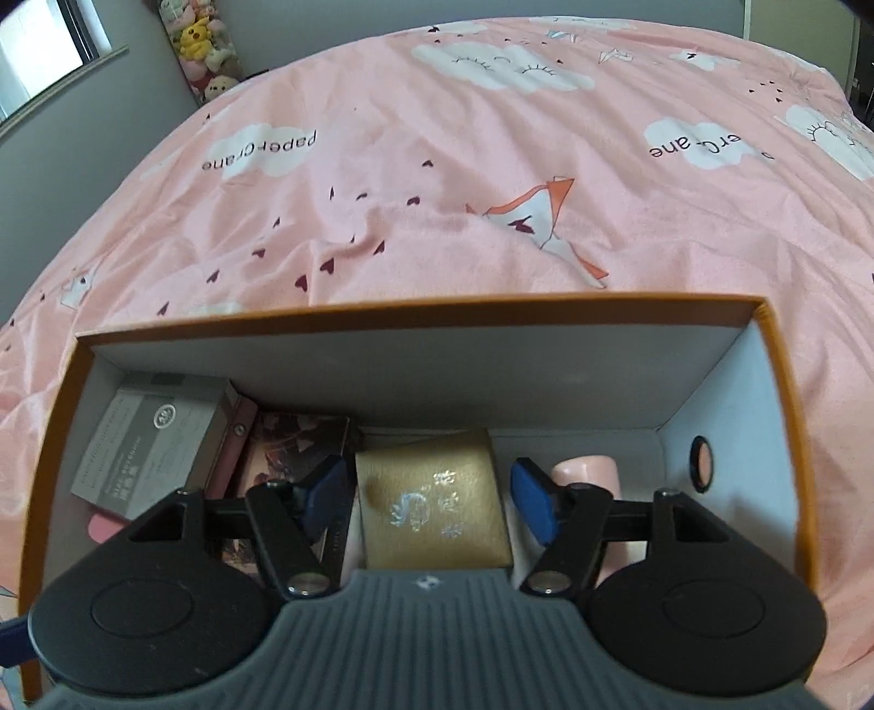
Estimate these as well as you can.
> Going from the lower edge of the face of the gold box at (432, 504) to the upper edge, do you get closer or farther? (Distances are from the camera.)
farther
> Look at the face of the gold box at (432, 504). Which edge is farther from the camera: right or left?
left
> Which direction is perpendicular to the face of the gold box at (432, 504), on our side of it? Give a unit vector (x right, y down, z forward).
x=-0.17, y=-0.54, z=-0.83
